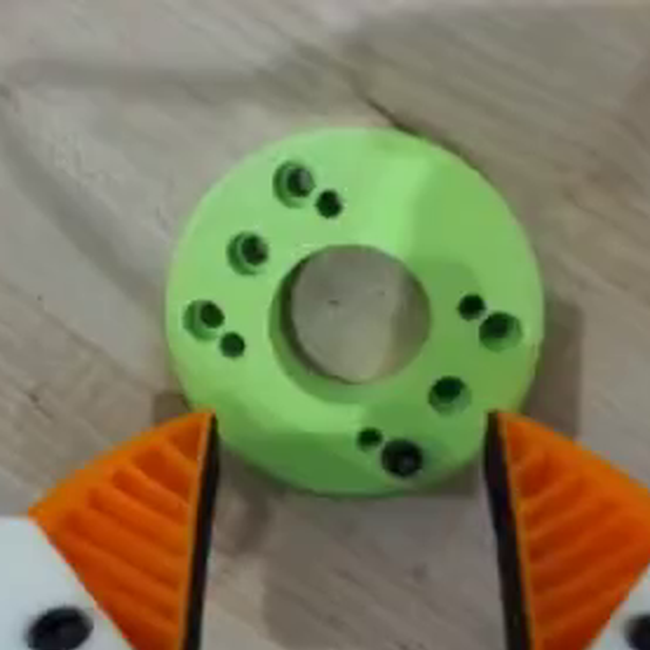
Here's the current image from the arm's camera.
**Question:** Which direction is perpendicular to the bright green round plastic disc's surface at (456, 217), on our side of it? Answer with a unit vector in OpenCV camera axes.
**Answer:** x=-0.09, y=0.17, z=-0.98

